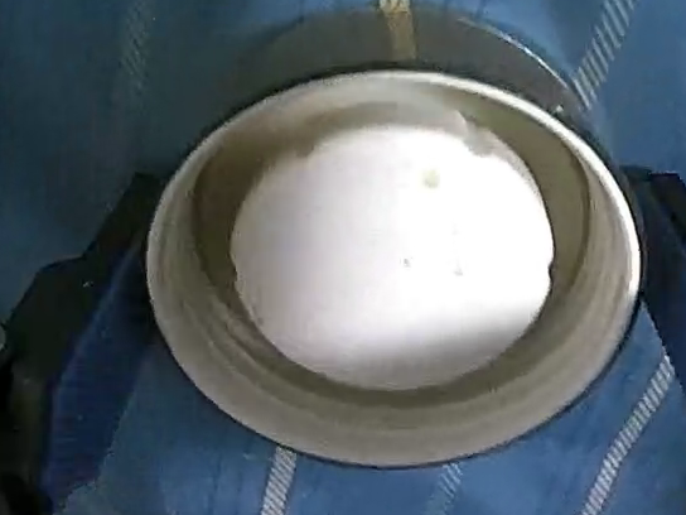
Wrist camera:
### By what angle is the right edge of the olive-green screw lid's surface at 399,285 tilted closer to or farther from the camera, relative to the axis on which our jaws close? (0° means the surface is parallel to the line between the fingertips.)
3° farther from the camera.

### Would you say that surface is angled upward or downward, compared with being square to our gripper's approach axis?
Upward.

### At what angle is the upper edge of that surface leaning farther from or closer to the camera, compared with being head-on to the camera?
27° closer to the camera.

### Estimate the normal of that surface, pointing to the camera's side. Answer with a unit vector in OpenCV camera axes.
x=0.00, y=0.43, z=-0.90

